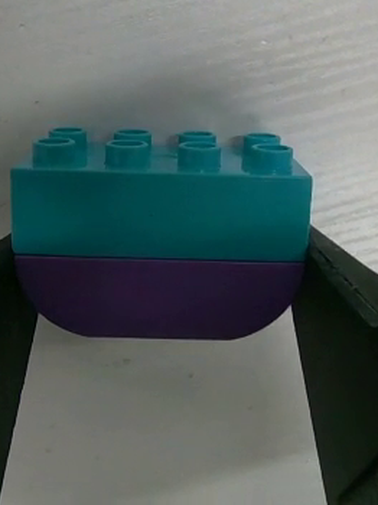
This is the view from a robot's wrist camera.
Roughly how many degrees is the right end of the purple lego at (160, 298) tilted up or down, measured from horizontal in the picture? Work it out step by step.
Ends: right (304, 300); left (13, 296)
Result: down by 1°
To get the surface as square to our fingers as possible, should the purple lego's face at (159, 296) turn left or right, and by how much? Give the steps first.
Normal (right, down, forward): x=0.03, y=0.42, z=-0.91
Fingers: x=-0.01, y=-0.86, z=0.52
Result: turn it left by 2°
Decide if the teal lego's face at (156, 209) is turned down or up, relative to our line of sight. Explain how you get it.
Normal (right, down, forward): x=0.03, y=0.31, z=-0.95
Result: down
